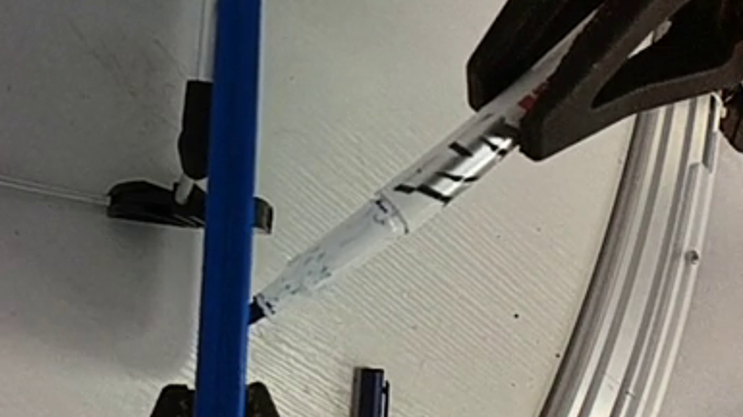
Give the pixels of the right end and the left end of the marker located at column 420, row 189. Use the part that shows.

column 581, row 45 and column 250, row 321

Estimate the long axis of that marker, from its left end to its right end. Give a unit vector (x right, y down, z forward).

(0.77, -0.62, 0.15)

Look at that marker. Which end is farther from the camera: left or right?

Right

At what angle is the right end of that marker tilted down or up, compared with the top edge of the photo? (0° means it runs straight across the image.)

Up by 40°

